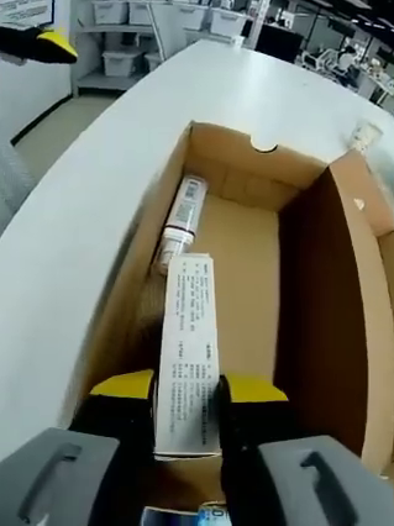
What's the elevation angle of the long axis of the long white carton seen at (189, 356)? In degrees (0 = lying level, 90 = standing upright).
11°
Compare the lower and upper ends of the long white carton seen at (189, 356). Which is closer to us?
the lower end
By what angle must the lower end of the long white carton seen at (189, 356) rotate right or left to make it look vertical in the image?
turn it 2° right
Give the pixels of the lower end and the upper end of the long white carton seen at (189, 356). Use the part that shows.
(185, 456) and (192, 254)
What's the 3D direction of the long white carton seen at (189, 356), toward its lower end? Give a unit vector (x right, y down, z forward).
(-0.01, 0.72, -0.69)
